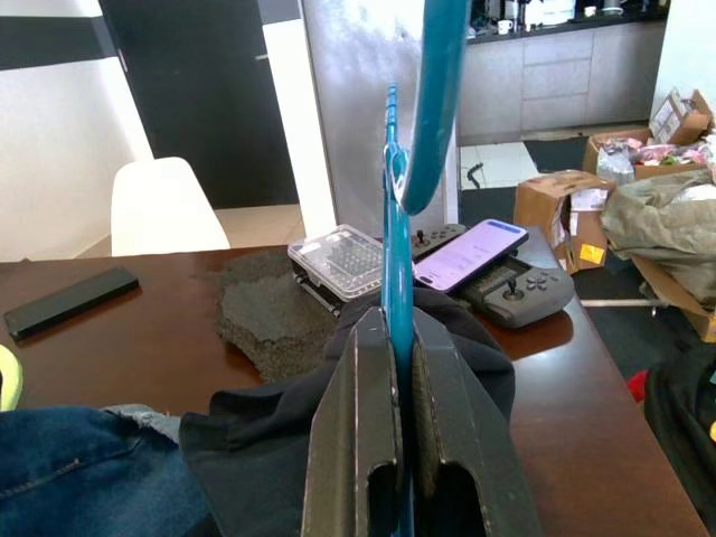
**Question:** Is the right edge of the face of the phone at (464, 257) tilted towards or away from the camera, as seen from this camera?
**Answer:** towards the camera

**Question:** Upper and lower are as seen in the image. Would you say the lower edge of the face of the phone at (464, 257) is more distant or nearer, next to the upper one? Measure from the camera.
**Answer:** nearer

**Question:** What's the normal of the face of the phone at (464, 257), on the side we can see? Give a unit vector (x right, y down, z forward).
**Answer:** x=-0.24, y=-0.81, z=-0.53

